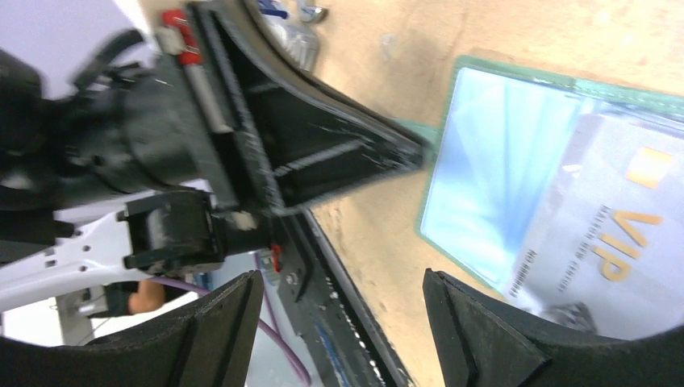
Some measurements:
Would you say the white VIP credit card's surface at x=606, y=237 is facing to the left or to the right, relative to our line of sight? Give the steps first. Normal (right, down, forward): x=-0.90, y=0.09, z=-0.43
Result: left
